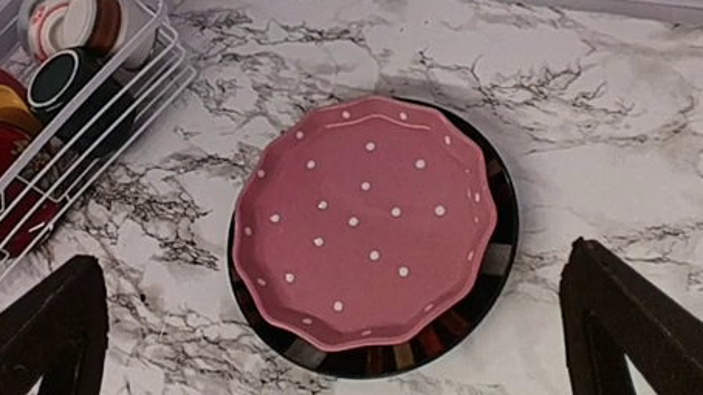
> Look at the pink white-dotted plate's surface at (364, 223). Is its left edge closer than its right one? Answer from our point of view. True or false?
False.
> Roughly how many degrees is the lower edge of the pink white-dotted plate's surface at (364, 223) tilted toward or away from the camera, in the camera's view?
19 degrees toward.
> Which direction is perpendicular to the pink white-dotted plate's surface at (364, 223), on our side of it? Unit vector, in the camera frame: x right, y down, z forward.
(-0.31, -0.35, -0.88)
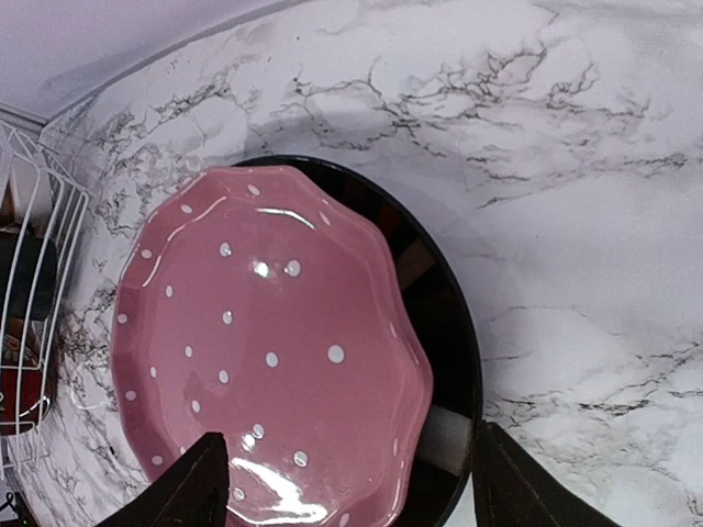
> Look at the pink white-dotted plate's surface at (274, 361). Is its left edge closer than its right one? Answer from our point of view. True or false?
False.
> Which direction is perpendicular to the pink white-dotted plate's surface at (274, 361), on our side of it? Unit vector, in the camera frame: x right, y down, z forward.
(-0.46, -0.11, -0.88)
